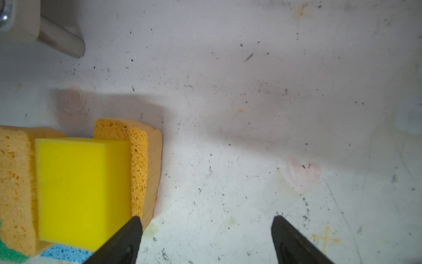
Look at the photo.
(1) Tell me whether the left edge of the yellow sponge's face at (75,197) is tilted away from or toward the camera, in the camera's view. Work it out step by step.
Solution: Normal (right, down, forward): (-0.14, 0.03, -0.99)
Result: Away
